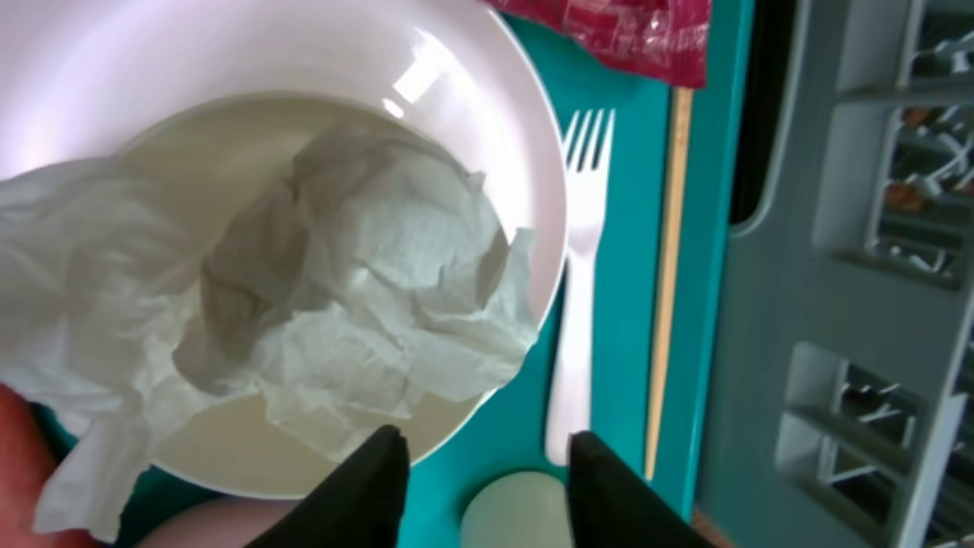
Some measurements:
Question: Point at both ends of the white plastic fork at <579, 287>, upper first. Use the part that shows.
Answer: <593, 109> and <565, 466>

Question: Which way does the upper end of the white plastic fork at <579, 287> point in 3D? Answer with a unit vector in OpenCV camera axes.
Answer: [0.02, -0.95, -0.30]

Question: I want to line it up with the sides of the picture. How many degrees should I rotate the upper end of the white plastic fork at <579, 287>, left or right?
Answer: Turn it left by 5 deg.

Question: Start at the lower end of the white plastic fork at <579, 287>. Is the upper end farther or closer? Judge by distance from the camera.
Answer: Closer.

